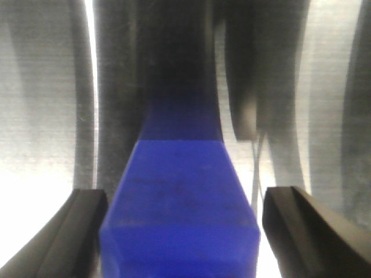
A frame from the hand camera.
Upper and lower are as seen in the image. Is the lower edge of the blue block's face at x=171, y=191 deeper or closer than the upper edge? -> closer
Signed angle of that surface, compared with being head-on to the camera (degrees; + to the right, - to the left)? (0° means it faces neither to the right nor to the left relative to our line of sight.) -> -3
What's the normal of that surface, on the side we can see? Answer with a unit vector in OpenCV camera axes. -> x=0.00, y=-0.92, z=-0.40
